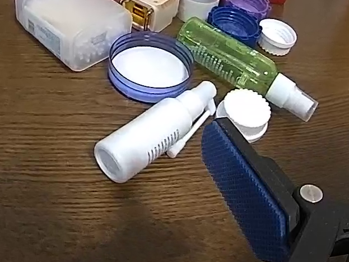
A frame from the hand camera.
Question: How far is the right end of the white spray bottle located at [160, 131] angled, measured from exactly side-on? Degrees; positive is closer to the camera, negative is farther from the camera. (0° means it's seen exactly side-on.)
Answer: -40

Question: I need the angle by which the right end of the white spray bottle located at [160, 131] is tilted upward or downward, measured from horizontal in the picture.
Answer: Up by 34°

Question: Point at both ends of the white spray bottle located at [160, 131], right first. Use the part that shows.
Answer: [217, 89] and [100, 168]

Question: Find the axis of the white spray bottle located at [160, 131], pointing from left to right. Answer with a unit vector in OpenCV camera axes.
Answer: (0.63, -0.44, 0.64)

